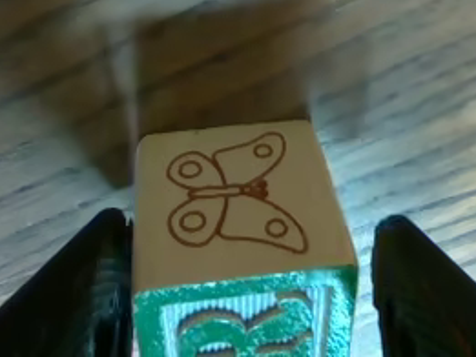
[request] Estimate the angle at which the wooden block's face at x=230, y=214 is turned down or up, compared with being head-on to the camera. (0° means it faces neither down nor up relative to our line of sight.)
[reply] up by 40°
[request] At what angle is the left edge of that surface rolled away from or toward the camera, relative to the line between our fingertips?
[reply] toward the camera by 2°
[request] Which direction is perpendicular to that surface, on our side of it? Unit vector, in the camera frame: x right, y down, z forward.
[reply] (0.01, -0.69, -0.73)
